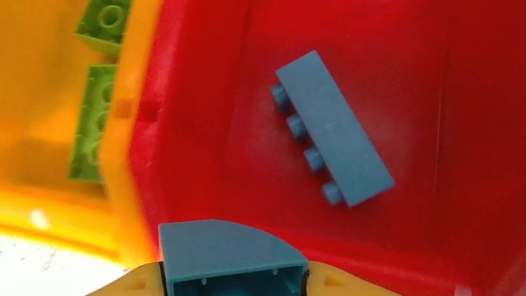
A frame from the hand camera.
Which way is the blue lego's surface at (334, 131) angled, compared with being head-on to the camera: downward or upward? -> up
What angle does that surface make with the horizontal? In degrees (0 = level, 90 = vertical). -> 1 deg
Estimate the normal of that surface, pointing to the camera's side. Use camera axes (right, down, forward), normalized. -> (-0.12, -0.19, -0.98)
